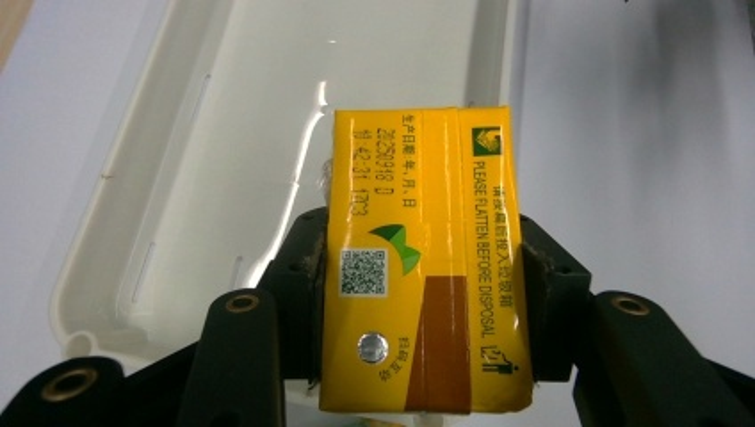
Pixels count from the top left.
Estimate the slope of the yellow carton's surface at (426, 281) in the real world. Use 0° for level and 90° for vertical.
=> 3 degrees.
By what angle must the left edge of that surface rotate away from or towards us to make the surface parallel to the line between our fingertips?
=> Turn it 2 degrees towards us.
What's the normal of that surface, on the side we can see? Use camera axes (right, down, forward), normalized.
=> x=-0.03, y=-0.25, z=-0.97
